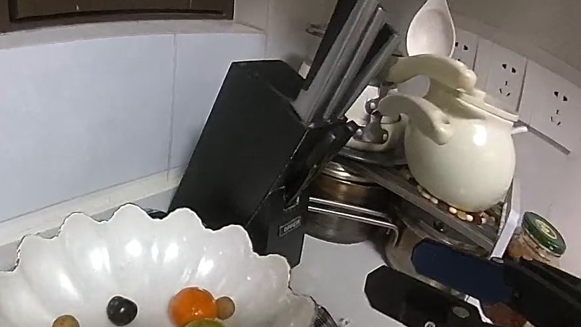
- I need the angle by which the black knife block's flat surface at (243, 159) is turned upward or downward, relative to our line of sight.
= 15 degrees down
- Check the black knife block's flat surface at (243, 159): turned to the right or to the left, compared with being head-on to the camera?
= left
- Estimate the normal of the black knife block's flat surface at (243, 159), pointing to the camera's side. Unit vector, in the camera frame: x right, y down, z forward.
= x=-0.56, y=0.19, z=-0.81
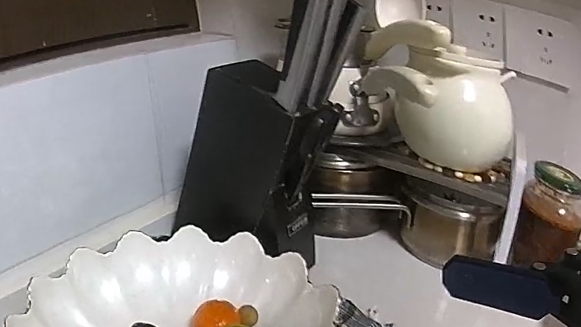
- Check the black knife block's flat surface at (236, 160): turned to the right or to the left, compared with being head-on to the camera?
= left
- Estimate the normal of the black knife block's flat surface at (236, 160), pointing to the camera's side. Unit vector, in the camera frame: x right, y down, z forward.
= x=-0.51, y=0.27, z=-0.82
